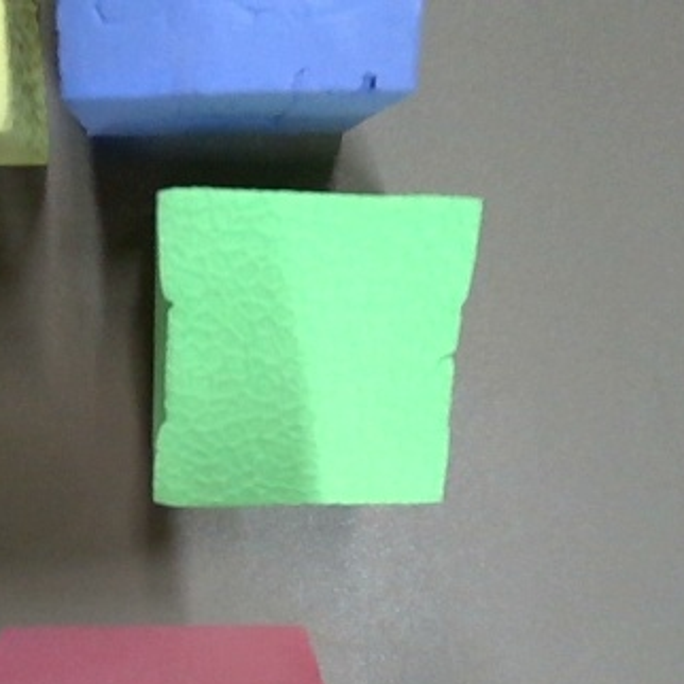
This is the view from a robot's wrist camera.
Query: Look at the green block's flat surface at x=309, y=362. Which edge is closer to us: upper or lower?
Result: upper
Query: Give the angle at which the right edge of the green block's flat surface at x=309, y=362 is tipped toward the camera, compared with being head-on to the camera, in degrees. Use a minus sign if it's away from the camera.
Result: -8
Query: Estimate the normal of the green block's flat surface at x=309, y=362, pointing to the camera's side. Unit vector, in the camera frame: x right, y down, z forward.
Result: (0.17, 0.17, -0.97)
